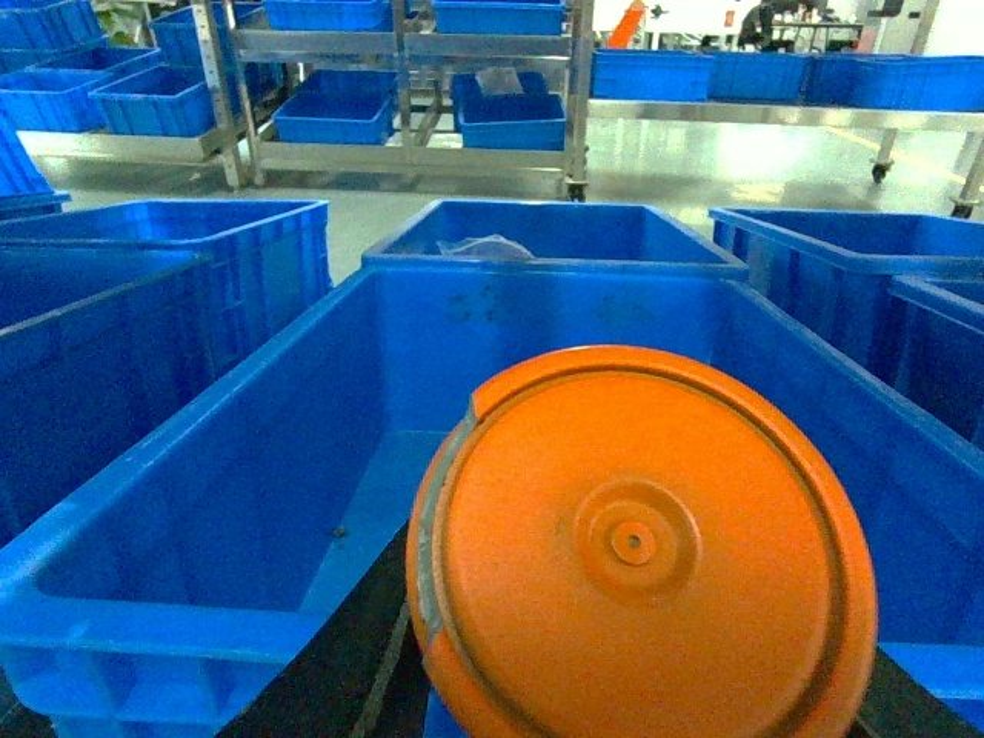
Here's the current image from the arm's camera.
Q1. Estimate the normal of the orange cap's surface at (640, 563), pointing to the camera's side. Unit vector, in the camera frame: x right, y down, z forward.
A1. x=-0.06, y=-0.26, z=-0.96

